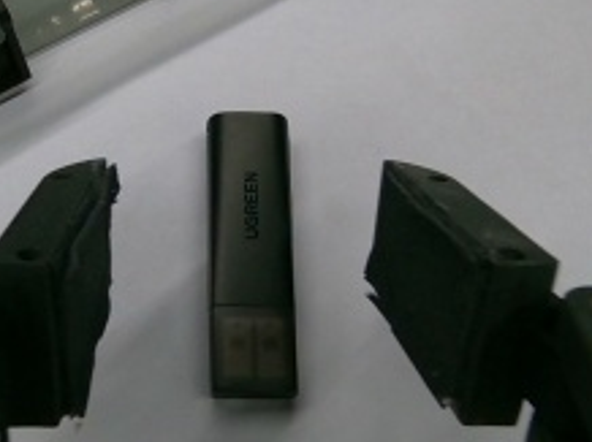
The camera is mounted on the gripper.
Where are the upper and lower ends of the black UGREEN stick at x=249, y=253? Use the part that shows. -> x=248, y=111 and x=251, y=399
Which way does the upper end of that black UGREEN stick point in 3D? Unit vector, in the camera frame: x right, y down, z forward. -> [-0.04, -0.92, 0.39]
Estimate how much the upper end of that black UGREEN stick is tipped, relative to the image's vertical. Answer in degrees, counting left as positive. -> 1
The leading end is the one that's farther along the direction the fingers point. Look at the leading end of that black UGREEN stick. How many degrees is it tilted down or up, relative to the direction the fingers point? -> 48 degrees up.
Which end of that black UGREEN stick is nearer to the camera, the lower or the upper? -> Lower.
